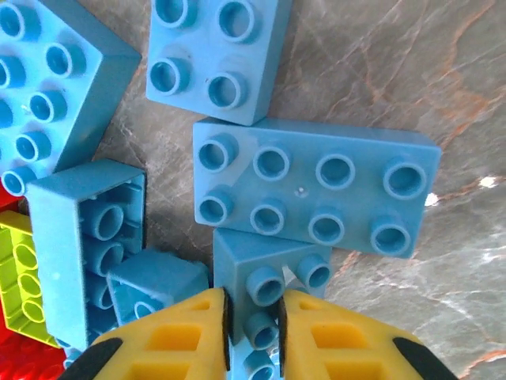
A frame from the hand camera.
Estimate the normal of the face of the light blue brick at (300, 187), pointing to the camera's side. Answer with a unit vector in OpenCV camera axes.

(-0.24, 0.32, -0.92)

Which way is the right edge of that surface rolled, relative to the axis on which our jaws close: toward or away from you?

toward me

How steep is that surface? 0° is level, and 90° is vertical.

2°

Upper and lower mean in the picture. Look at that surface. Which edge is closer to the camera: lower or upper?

the upper edge

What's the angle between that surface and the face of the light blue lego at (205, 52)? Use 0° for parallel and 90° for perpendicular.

3°

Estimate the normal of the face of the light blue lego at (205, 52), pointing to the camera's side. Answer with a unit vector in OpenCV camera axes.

(-0.27, 0.36, -0.89)

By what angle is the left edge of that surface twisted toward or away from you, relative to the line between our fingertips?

15° away from me

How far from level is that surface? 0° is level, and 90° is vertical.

1°

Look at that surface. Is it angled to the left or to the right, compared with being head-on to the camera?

to the left

